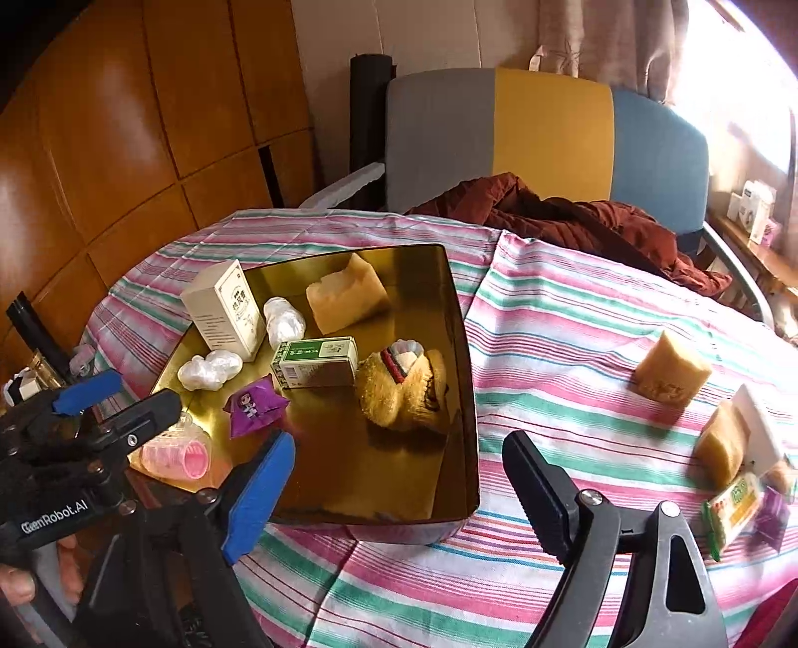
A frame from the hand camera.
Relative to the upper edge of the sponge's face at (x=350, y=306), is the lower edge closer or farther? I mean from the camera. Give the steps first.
Normal (right, down, forward): [0.40, 0.61, -0.68]
Result: Farther
